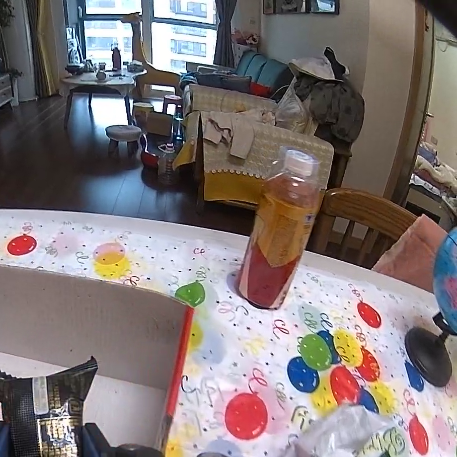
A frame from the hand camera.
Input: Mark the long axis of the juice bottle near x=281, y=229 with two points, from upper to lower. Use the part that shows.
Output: x=301, y=151 and x=254, y=305
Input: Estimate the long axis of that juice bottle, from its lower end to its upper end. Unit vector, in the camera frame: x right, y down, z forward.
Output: [0.26, -0.89, -0.37]
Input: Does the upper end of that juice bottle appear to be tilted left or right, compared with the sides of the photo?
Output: right
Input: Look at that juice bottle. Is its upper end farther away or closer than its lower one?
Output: closer
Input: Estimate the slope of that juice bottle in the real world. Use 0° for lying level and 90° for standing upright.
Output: 82°
